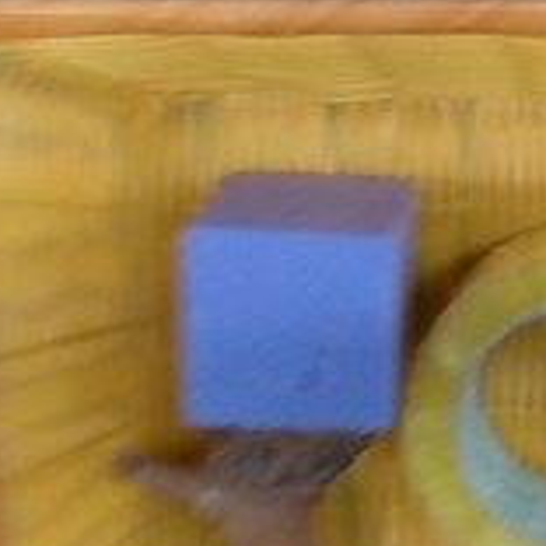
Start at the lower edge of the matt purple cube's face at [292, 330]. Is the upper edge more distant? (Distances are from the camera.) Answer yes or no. no
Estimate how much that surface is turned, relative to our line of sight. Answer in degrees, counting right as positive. -9
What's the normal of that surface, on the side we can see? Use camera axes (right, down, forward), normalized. x=-0.17, y=0.30, z=-0.94
